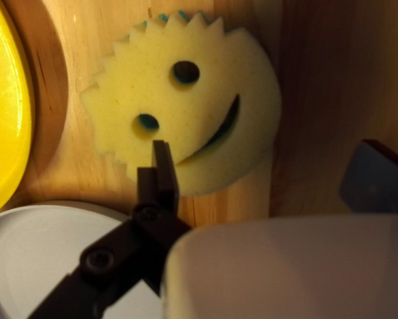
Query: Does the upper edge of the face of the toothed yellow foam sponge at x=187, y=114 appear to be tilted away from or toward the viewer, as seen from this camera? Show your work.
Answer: Normal (right, down, forward): x=-0.03, y=0.42, z=-0.91
Result: toward
